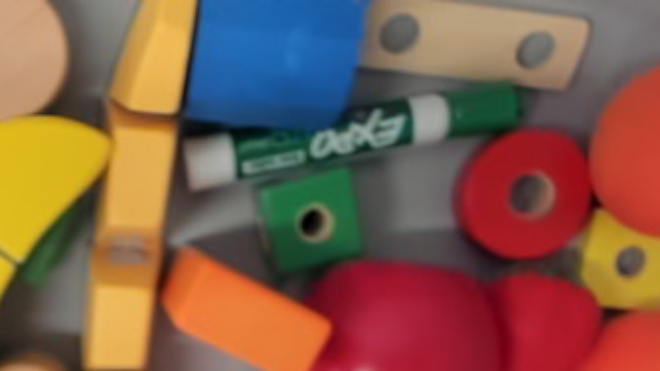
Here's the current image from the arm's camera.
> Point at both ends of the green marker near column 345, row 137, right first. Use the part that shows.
column 519, row 101 and column 186, row 170
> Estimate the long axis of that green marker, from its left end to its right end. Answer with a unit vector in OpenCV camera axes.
[0.97, -0.16, 0.20]
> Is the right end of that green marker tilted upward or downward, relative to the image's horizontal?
upward
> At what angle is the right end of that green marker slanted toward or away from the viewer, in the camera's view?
13° away from the viewer
